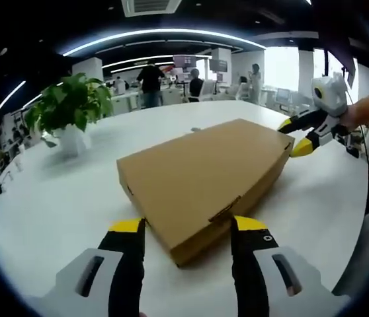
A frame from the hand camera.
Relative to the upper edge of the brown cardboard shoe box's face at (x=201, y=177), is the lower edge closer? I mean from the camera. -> yes
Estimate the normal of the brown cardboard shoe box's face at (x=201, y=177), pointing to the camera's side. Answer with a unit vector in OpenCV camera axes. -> x=-0.04, y=-0.83, z=-0.56
